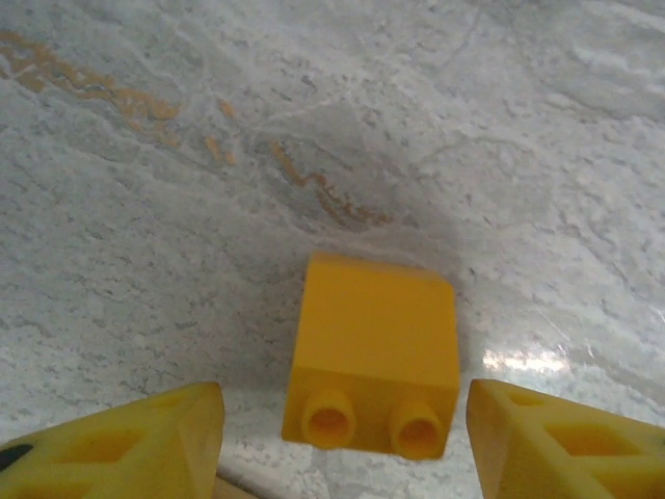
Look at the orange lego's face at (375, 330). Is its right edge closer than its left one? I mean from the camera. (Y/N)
N

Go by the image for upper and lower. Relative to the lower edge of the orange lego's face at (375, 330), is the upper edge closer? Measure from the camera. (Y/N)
N

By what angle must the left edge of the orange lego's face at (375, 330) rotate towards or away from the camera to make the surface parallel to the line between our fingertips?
Turn it away from the camera by 10 degrees

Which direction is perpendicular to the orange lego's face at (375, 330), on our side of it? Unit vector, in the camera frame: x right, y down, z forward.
x=0.15, y=-0.64, z=-0.75

